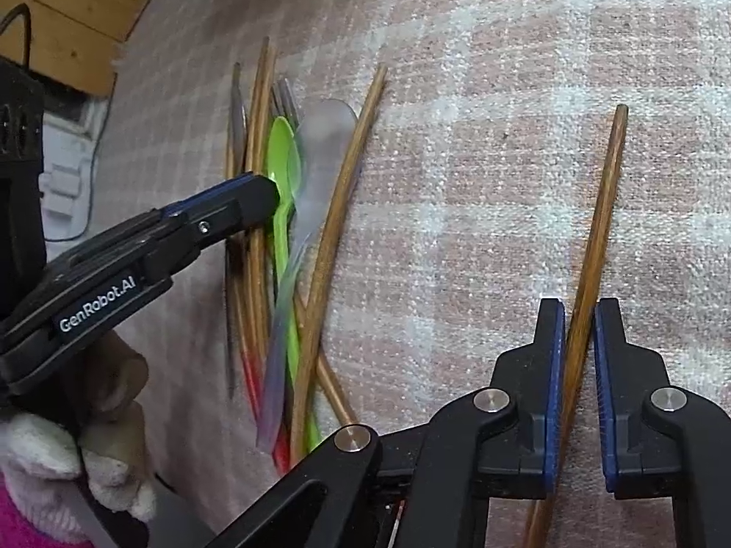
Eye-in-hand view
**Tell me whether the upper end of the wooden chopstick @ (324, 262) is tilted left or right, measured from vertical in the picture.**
right

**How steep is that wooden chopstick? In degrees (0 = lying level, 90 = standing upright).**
2 degrees

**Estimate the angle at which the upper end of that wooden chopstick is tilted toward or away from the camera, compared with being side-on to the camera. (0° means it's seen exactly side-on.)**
9 degrees toward the camera

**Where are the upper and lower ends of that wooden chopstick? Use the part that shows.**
(385, 66) and (297, 464)

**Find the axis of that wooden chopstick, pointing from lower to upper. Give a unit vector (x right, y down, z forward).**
(0.24, -0.96, -0.12)

